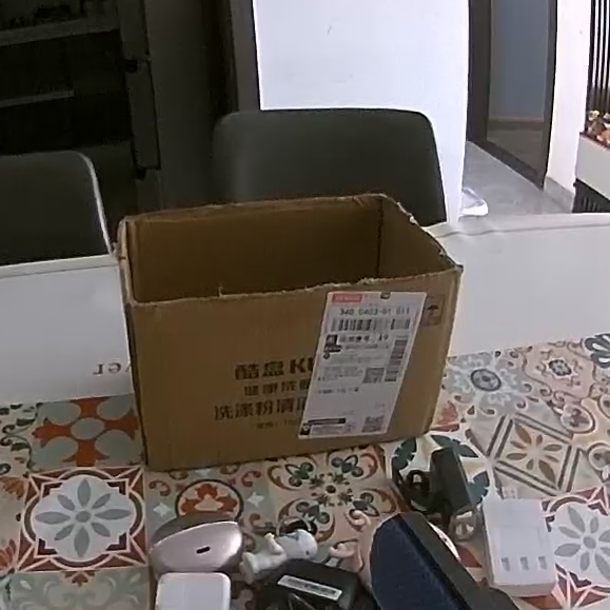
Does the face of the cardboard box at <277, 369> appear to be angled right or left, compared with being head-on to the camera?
Right
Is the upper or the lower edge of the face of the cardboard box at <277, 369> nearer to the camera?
The upper edge
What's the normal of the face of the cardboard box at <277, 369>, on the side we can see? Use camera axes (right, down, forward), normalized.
(0.24, 0.52, -0.82)
